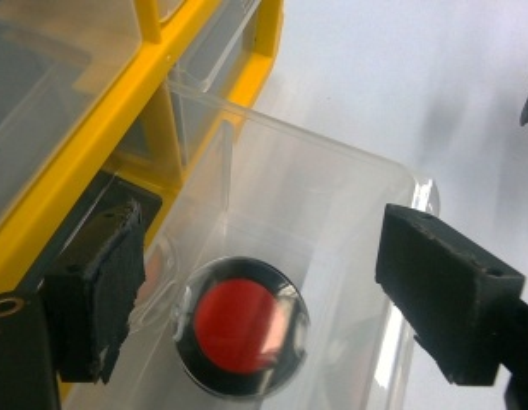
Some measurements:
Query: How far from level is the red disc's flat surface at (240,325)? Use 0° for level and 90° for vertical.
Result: 2 degrees.
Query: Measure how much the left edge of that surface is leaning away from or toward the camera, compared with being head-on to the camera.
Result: 3 degrees toward.
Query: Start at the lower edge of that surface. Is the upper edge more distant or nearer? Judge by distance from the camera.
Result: More distant.
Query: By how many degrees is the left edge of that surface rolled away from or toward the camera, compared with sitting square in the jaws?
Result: 1 degree toward.
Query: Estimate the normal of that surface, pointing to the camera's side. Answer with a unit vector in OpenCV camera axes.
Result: [0.10, -0.48, -0.87]
